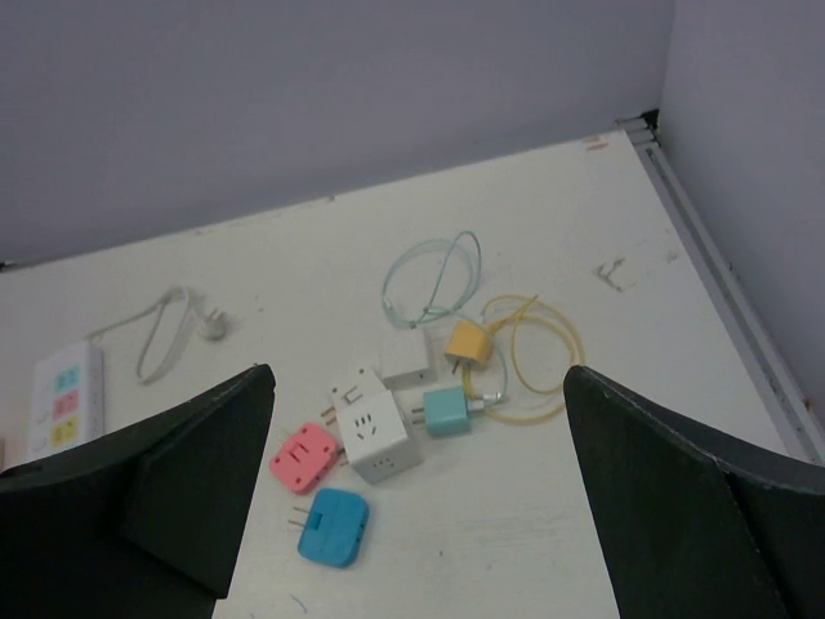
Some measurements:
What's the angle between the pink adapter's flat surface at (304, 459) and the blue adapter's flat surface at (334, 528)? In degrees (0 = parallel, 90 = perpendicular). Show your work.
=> Normal (right, down, forward): [-0.26, -0.59, -0.76]
Other normal: [-0.27, -0.60, -0.76]
Result: 1 deg
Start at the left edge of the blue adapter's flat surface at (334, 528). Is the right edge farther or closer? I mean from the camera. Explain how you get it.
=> Normal (right, down, forward): [-0.27, -0.60, -0.76]
Result: Closer
